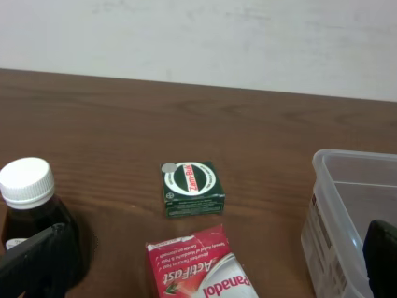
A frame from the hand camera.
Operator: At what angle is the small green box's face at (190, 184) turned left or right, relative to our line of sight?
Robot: 8° right.
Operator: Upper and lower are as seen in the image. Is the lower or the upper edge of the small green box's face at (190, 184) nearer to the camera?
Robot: The lower edge.
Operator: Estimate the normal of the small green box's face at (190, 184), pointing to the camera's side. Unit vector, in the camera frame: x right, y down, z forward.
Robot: [0.13, -0.74, -0.66]
